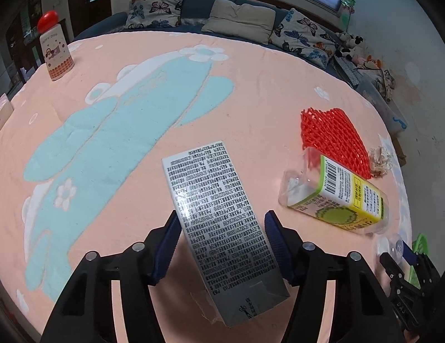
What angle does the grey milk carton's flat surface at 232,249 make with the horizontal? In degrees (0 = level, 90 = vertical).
3°

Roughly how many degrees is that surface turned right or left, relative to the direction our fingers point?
Right by 6°

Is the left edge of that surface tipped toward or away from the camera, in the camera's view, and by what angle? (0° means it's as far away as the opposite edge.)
Toward by 8°

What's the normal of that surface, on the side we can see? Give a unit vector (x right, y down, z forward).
[0.09, -0.43, -0.90]

